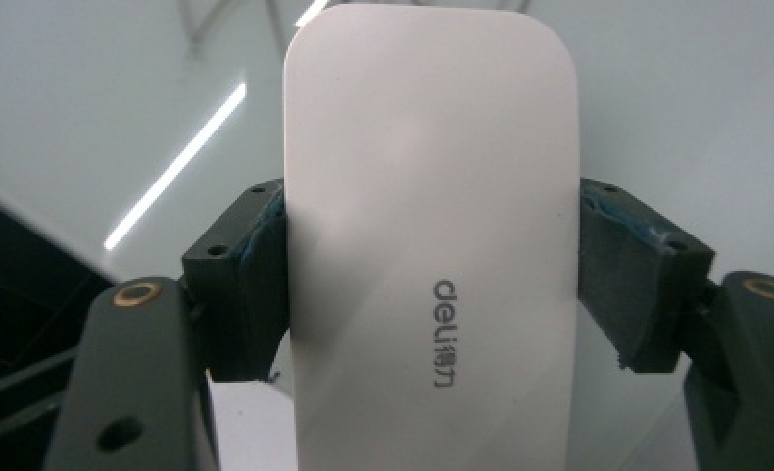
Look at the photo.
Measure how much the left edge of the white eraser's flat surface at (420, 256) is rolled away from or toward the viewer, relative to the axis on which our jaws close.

Toward by 4 degrees.

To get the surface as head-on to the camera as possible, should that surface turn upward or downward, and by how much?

Turn it up by 5 degrees.

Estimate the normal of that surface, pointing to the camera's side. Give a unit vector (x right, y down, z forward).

x=0.02, y=0.05, z=-1.00

